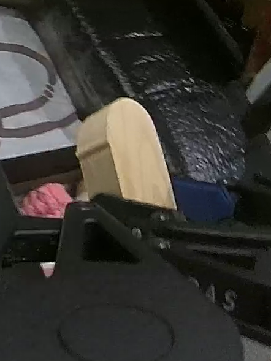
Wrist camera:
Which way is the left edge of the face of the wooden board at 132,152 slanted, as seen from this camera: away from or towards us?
towards
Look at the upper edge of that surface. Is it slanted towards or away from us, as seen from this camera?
away
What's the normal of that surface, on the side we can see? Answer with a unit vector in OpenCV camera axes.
x=0.70, y=-0.25, z=-0.66
